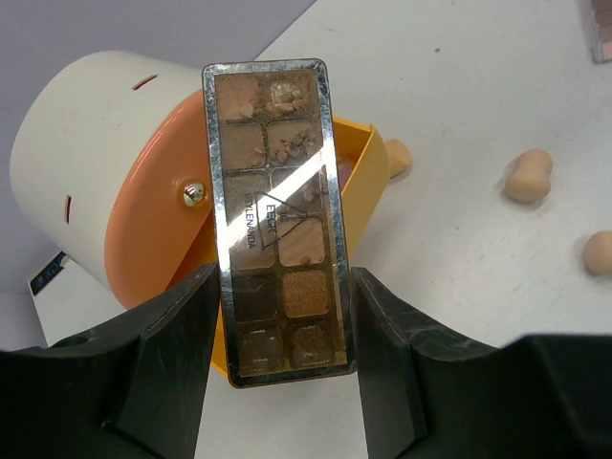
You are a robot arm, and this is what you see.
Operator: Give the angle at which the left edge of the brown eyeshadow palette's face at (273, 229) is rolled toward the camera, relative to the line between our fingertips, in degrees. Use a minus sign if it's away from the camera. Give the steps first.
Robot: Normal (right, down, forward): (0.07, -0.08, -0.99)
Line between the fingertips: (1.00, 0.00, 0.01)
Result: 4
